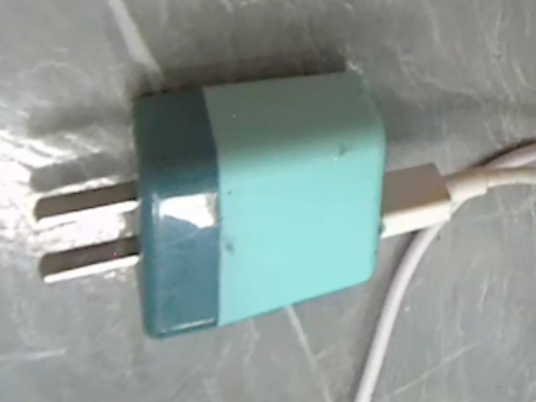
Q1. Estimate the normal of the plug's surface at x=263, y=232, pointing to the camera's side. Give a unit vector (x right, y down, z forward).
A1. x=0.28, y=0.60, z=-0.75

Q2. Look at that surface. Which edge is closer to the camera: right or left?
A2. the left edge

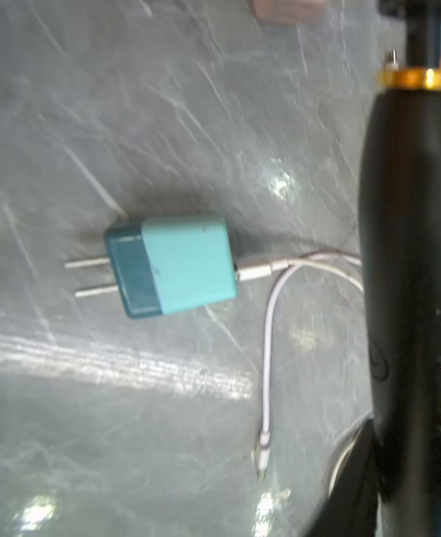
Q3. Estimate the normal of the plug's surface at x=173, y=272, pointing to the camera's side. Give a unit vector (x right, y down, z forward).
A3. x=0.11, y=0.27, z=-0.96

